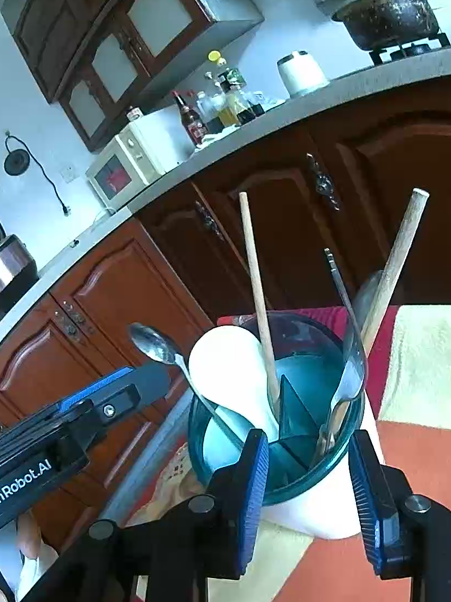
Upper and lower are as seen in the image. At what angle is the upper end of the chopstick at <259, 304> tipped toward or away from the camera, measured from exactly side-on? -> Toward by 2 degrees
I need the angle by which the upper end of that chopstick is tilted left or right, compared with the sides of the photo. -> Left by 9 degrees
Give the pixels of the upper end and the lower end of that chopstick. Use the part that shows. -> <242, 191> and <279, 418>
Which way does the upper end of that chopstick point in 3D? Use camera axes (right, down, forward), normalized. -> x=-0.17, y=-0.99, z=-0.01
